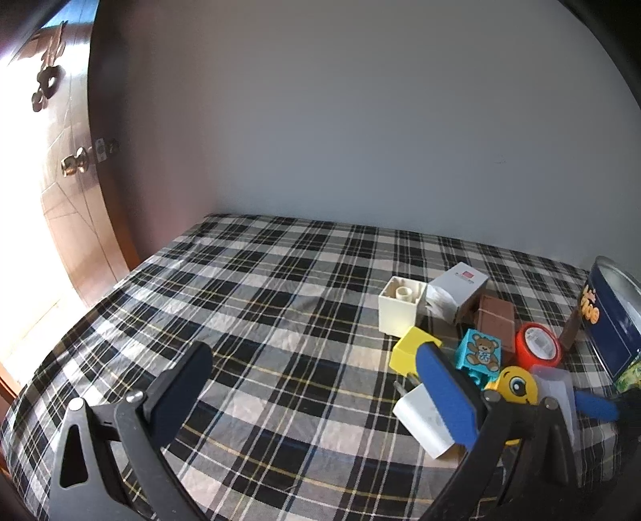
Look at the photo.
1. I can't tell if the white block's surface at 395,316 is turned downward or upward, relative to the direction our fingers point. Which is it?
Down
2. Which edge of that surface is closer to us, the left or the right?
Right
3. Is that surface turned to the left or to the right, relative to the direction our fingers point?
Left
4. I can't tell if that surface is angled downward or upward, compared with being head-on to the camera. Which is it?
Down
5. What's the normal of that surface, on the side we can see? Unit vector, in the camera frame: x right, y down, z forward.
x=-0.54, y=0.47, z=-0.69
